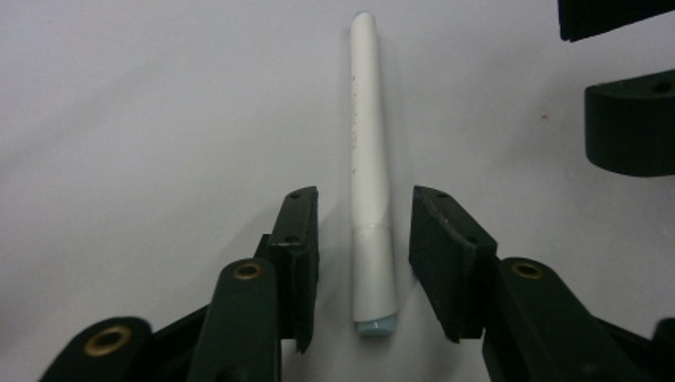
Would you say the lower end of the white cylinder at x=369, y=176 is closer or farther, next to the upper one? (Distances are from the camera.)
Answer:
closer
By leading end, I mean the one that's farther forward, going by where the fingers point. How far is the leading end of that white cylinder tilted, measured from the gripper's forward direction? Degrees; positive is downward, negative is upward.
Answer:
-40
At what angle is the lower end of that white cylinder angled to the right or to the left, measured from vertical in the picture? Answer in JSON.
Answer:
{"direction": "right", "degrees": 2}
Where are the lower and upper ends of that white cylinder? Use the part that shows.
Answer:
x=375, y=335 and x=362, y=13
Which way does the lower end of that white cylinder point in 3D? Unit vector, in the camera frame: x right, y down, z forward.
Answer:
[-0.02, 0.84, -0.54]
